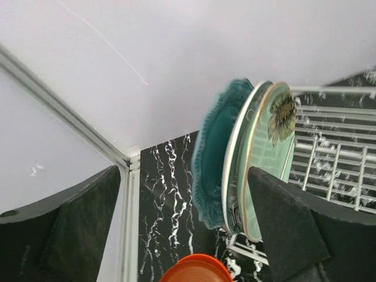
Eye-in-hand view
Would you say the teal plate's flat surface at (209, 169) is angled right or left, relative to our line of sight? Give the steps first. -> Normal (right, down, forward): x=0.83, y=0.11, z=-0.55
Result: Right
